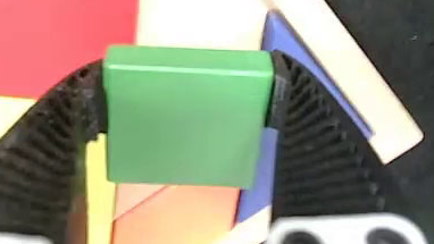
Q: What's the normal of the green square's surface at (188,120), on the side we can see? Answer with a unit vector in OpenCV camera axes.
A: (0.01, 0.62, -0.78)
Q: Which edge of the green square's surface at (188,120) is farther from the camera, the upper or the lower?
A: lower
